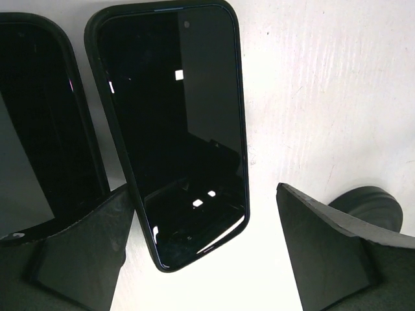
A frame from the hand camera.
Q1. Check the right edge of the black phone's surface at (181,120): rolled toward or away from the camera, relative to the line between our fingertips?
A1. away

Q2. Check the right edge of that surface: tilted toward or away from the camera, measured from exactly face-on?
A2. away

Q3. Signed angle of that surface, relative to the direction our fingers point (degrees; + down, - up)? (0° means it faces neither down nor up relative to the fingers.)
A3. -28

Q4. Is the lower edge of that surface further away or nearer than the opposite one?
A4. further away

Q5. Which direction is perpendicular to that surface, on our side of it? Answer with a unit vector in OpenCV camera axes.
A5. [0.44, 0.33, -0.83]

